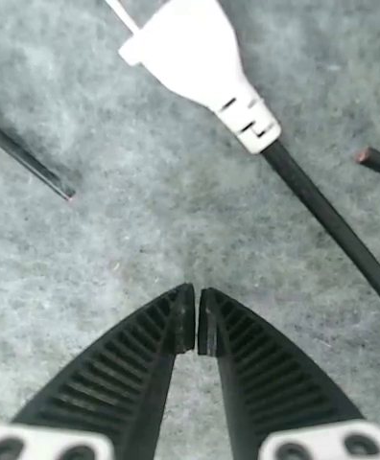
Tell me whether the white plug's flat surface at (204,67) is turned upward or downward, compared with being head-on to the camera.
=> down
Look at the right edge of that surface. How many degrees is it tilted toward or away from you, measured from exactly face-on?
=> 9 degrees away
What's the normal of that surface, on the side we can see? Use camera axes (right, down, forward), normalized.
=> [0.13, 0.52, -0.84]
